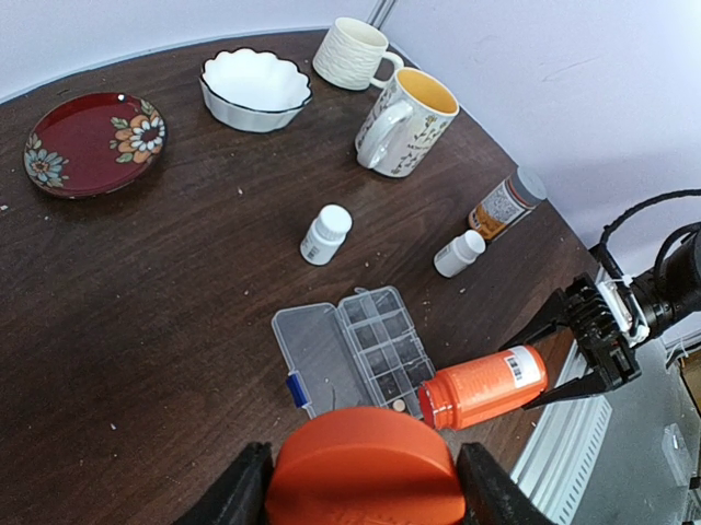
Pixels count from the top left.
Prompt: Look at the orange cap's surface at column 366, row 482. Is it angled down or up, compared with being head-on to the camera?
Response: down

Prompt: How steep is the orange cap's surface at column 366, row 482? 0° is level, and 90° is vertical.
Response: 43°

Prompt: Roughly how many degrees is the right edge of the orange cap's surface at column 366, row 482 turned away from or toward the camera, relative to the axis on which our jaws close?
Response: 1° away from the camera

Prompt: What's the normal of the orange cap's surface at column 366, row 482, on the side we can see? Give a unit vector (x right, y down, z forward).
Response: [-0.03, 0.10, -0.99]

